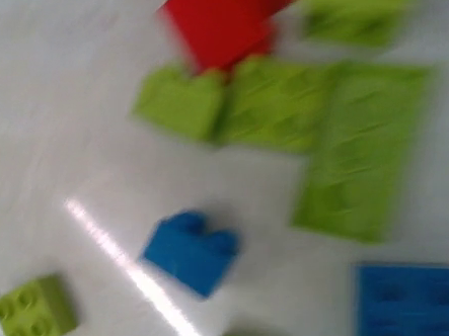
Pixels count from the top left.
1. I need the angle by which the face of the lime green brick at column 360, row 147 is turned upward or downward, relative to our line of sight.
5° upward
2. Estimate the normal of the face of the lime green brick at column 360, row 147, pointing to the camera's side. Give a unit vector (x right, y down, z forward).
[-0.15, -0.06, -0.99]
